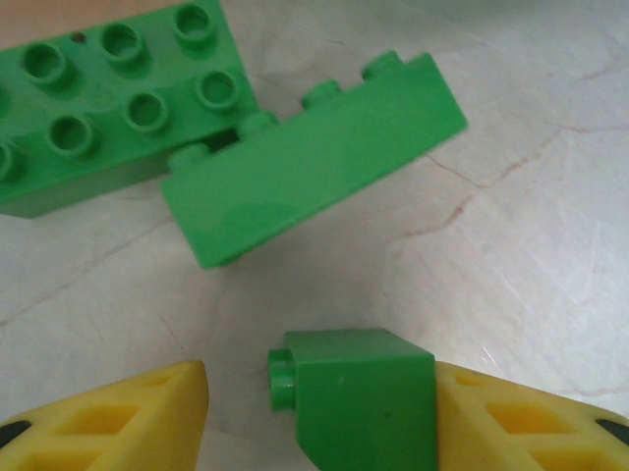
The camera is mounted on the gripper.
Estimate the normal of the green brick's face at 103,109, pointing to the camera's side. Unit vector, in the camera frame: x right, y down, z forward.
[0.17, -0.05, -0.98]
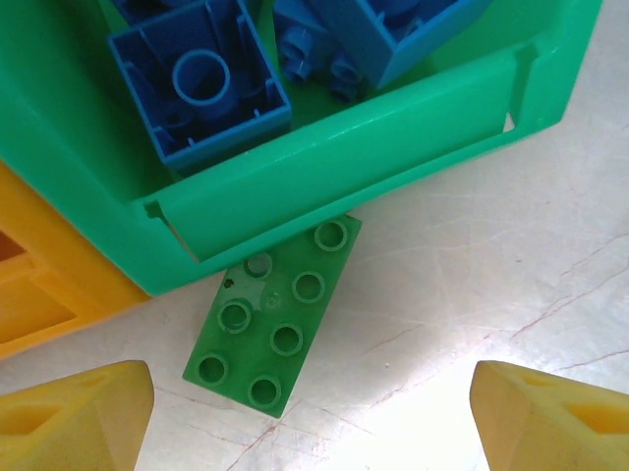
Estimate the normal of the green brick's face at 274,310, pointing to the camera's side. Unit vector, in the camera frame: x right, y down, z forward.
[0.03, -0.09, -1.00]
